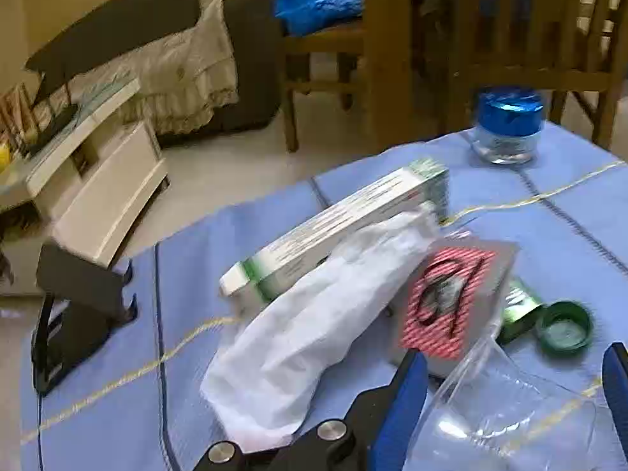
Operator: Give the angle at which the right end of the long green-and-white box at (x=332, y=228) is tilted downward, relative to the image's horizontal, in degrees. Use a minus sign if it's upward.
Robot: -33
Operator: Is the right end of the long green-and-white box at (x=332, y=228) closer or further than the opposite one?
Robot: Further.
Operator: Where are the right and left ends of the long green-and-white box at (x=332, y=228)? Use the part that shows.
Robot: (x=442, y=162) and (x=228, y=301)
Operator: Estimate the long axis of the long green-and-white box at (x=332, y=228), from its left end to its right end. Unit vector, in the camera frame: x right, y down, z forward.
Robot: [0.83, -0.52, 0.21]
